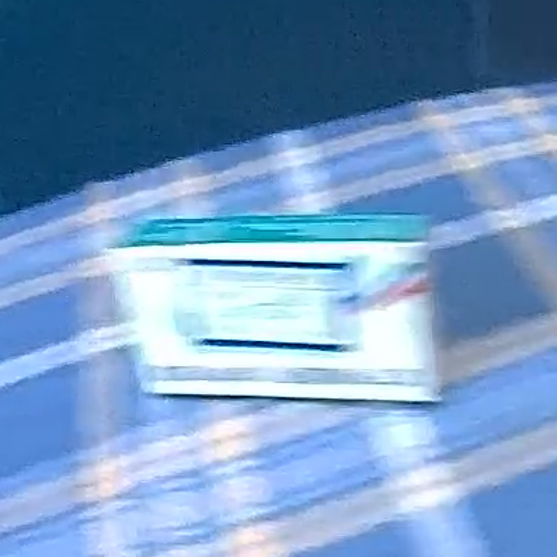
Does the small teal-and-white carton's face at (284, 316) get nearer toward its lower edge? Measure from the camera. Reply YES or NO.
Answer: NO
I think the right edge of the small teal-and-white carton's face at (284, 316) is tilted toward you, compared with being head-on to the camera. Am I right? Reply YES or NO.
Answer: YES
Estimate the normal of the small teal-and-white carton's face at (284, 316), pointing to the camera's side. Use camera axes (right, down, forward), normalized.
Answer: (-0.33, 0.46, -0.83)
